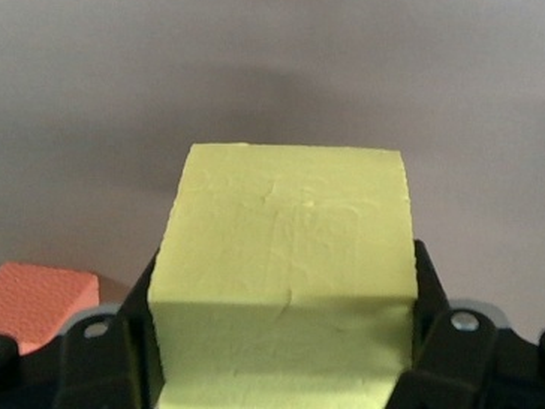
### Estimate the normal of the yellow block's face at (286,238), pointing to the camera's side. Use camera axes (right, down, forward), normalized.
(-0.05, -0.59, -0.81)

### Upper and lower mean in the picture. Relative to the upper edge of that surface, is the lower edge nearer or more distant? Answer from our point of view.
Nearer

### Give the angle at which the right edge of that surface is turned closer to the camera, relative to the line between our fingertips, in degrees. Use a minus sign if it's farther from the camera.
-1

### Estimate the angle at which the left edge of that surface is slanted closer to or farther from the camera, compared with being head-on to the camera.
3° farther

